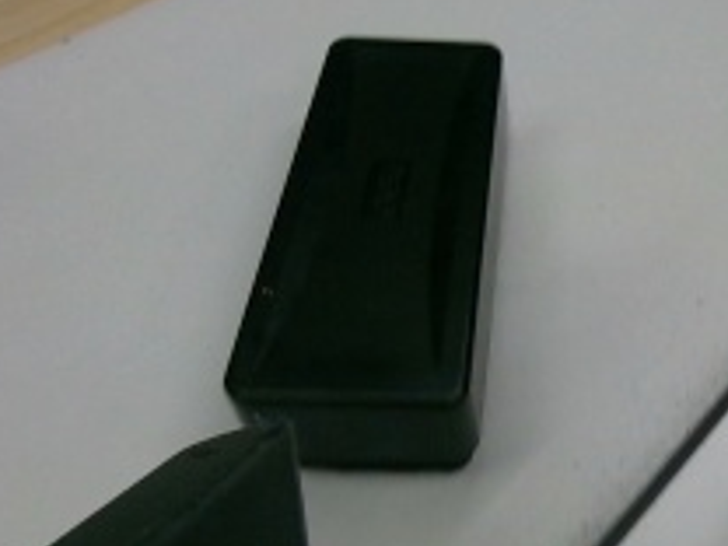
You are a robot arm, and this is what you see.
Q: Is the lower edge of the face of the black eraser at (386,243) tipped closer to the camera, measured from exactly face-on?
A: yes
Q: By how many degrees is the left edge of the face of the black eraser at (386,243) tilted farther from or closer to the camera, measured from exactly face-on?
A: 13° farther from the camera
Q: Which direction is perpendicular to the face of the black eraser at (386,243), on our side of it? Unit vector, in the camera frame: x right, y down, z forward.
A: [-0.19, -0.65, -0.74]
